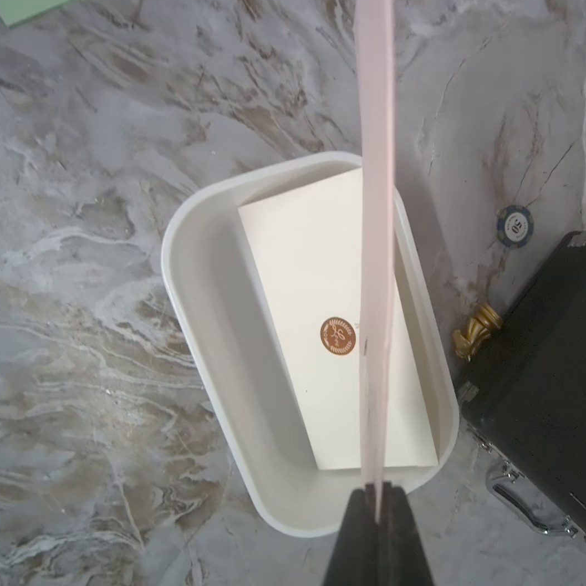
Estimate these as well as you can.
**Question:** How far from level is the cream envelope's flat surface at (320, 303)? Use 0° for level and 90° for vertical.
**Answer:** 32 degrees.

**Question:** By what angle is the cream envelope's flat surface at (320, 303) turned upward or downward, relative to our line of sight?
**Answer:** 18 degrees downward.

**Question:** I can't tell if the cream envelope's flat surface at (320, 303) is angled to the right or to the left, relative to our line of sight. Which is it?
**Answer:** To the left.

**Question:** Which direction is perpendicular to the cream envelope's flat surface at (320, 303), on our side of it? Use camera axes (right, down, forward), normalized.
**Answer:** x=-0.45, y=0.27, z=-0.85

